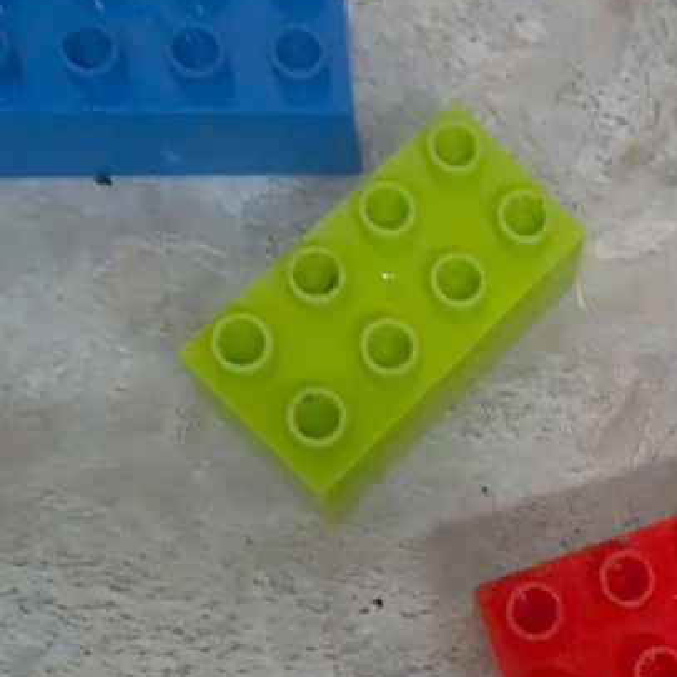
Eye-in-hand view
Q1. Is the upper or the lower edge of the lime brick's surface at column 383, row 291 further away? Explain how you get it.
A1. Normal (right, down, forward): (-0.11, -0.37, -0.92)
Result: Upper

